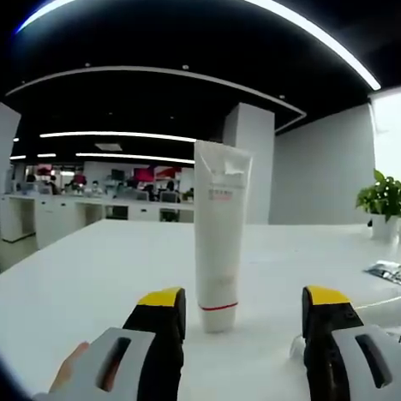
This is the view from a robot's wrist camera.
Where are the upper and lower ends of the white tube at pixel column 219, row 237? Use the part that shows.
column 226, row 142 and column 215, row 332
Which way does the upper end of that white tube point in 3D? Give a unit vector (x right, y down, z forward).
[0.07, -1.00, 0.02]
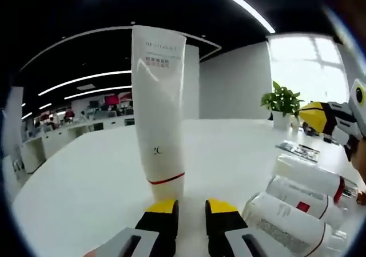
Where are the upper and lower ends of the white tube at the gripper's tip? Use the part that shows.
column 162, row 23 and column 166, row 201
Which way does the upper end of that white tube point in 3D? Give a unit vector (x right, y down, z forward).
[-0.02, -0.99, -0.13]
